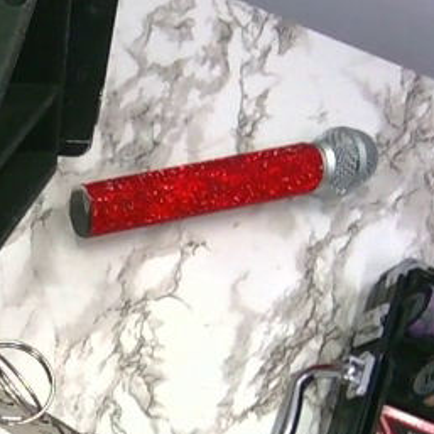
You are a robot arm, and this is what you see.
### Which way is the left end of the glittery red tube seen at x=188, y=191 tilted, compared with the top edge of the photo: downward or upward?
downward

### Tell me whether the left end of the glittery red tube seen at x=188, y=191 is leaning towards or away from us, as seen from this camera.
towards us

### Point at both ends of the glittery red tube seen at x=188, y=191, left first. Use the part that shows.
x=70, y=216 and x=323, y=164

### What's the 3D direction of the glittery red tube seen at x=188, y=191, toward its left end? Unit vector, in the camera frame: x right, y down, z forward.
[-0.83, 0.15, -0.54]

